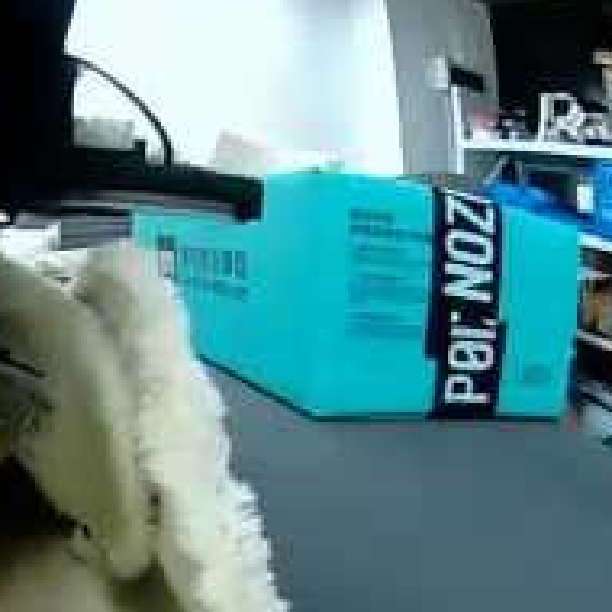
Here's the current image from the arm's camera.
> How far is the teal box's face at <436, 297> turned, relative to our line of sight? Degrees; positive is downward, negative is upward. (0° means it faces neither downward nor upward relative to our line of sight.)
11
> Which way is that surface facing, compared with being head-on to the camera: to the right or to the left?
Right.
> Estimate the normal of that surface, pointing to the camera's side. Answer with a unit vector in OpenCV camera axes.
[0.49, 0.14, -0.86]
